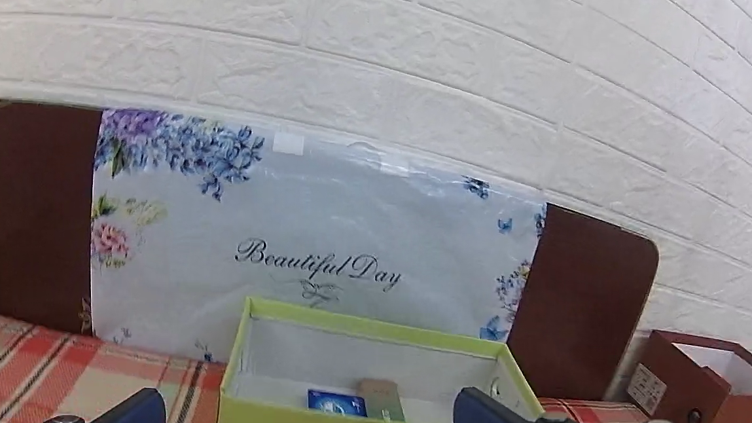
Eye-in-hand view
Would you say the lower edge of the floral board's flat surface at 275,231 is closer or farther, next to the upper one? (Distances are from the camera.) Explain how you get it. Normal (right, down, forward): x=0.19, y=0.23, z=-0.95
Result: farther
